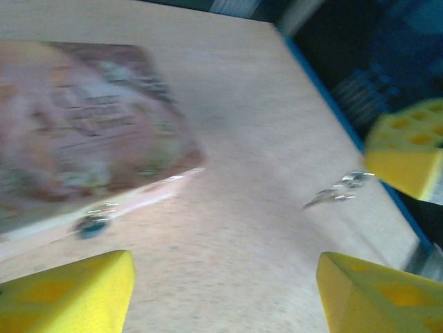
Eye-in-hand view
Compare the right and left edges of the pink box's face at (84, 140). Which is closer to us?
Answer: The left edge.
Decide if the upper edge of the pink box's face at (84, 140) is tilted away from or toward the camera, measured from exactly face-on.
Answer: Away from the camera.
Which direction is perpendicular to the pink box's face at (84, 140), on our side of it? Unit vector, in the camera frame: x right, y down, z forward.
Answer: x=0.50, y=-0.46, z=-0.73
